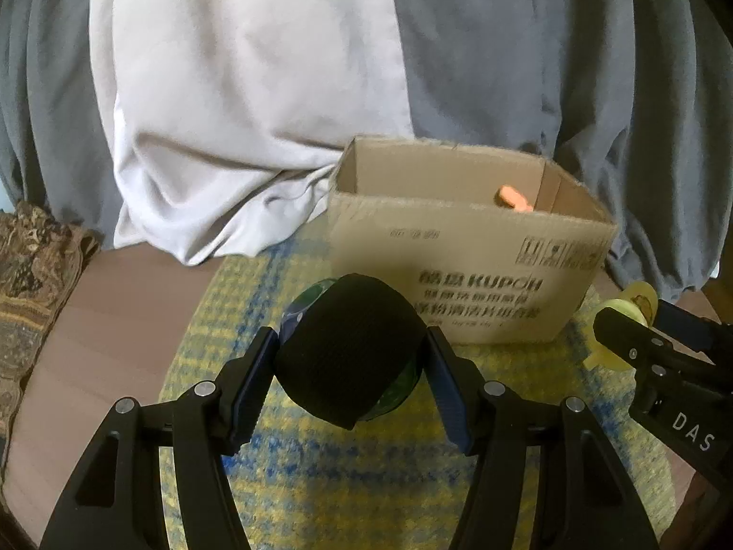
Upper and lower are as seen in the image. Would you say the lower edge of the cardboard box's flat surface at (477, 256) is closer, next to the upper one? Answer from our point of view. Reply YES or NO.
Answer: NO
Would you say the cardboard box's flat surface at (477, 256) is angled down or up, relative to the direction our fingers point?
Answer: Down.
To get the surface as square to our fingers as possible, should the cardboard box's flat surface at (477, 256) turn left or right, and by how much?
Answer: Turn it right by 10 degrees.
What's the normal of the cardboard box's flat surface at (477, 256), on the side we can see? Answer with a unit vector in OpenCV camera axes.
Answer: [-0.10, 0.68, -0.73]
